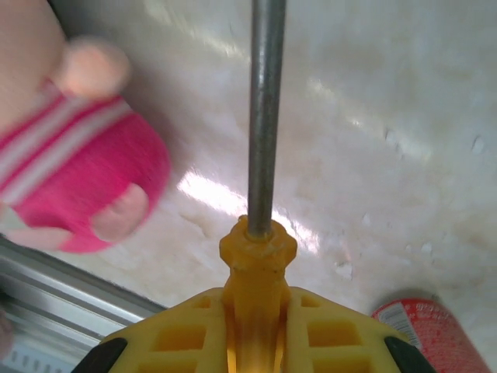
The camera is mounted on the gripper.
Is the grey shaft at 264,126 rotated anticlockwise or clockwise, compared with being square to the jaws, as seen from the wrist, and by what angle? clockwise by 2°
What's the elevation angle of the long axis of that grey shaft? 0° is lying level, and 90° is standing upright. 11°
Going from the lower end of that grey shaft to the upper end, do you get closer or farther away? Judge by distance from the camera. closer
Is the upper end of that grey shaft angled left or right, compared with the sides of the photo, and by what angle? right by 4°
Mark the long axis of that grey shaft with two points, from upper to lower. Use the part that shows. 272,0 and 257,236
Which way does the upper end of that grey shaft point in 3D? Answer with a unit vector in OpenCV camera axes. [0.03, -0.85, -0.53]
